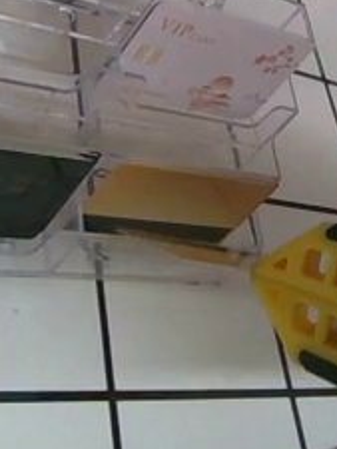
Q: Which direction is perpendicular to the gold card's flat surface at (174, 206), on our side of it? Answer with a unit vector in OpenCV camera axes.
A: x=0.27, y=0.83, z=-0.49
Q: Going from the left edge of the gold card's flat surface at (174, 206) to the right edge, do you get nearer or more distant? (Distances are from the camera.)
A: More distant
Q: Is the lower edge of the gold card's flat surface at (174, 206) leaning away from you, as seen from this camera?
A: Yes
